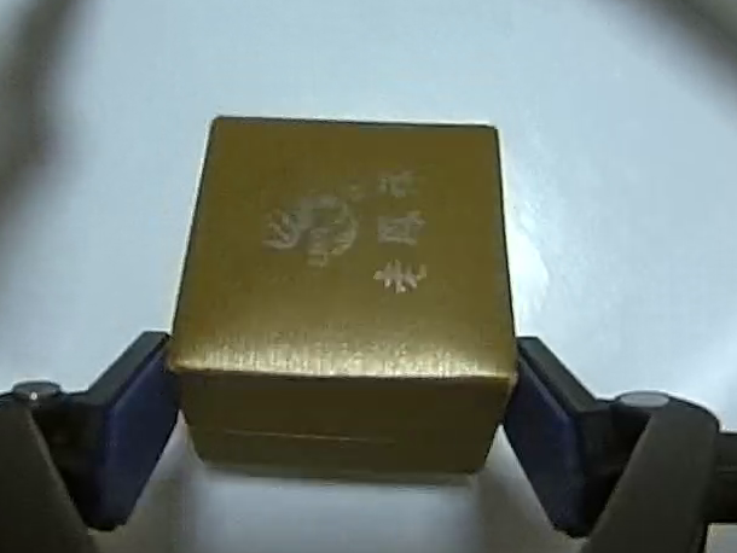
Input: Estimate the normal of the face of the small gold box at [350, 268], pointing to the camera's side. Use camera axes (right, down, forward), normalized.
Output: [0.02, -0.48, -0.88]
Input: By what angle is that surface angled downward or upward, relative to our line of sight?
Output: 29 degrees up
